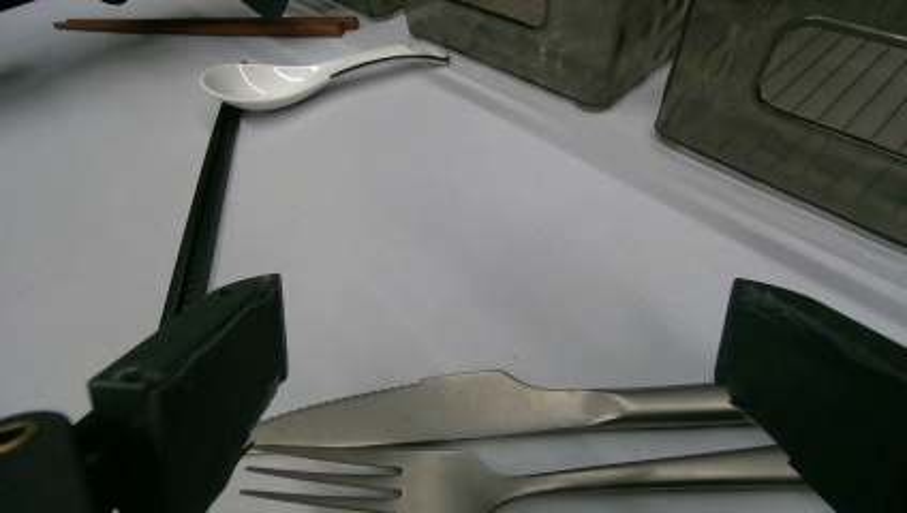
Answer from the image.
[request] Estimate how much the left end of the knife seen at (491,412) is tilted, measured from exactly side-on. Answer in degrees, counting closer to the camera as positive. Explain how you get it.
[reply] Ends: left (254,421); right (743,401)
Axis, right to left (right, down, forward): [-0.99, 0.07, 0.10]
Result: -3
